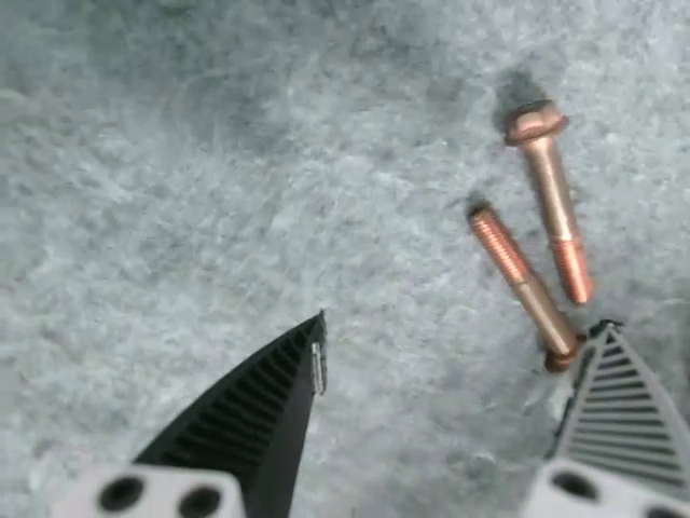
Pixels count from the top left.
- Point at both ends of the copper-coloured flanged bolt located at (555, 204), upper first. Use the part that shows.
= (528, 105) and (583, 303)
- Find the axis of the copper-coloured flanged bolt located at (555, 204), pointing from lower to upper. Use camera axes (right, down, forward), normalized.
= (-0.39, -0.85, -0.35)
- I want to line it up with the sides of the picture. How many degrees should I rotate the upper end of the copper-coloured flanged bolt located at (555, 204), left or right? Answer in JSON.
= {"turn": "right", "degrees": 15}
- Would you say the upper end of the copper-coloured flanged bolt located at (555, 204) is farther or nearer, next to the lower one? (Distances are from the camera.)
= Nearer.
